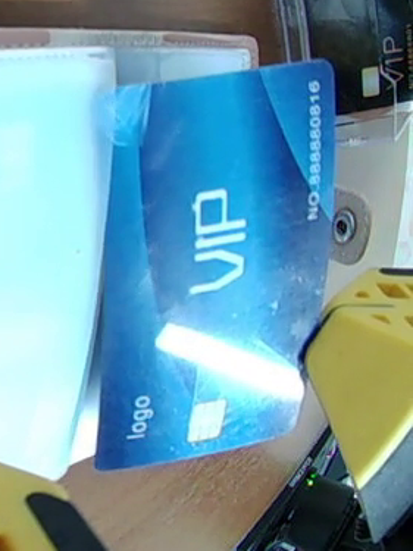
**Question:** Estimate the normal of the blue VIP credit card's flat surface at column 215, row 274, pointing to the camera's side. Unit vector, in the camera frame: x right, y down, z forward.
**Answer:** [0.17, 0.27, -0.95]

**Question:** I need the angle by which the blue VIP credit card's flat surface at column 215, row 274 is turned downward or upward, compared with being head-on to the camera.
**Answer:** 16° downward

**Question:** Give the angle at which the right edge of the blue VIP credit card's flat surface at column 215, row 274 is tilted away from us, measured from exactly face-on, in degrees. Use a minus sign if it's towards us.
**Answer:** 11

